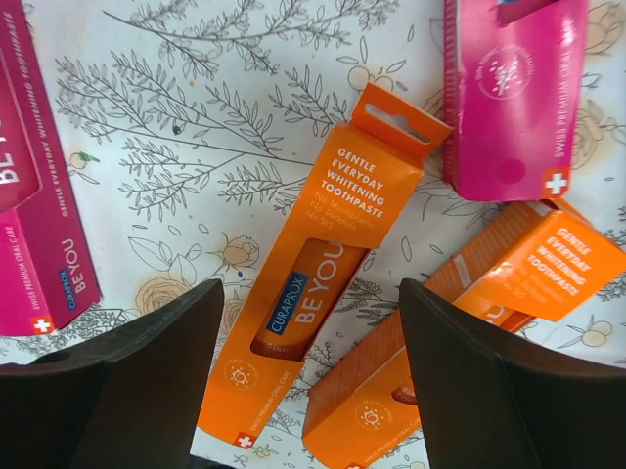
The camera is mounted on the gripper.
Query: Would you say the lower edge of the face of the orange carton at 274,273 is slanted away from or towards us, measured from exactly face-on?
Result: Away.
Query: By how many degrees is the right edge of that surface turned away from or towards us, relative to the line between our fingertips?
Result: Towards by 7 deg.
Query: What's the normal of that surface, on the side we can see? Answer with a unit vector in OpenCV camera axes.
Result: (-0.13, 0.31, -0.94)
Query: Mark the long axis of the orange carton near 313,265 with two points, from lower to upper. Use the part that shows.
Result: 215,437 and 405,101
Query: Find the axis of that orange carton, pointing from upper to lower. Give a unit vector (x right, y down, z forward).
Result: (-0.45, 0.83, 0.33)
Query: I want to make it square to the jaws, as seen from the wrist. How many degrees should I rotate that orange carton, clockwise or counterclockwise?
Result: Turn it CCW by 30 deg.
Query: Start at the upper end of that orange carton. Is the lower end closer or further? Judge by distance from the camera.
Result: Further.
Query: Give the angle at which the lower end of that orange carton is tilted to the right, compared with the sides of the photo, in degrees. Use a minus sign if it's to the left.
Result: -30
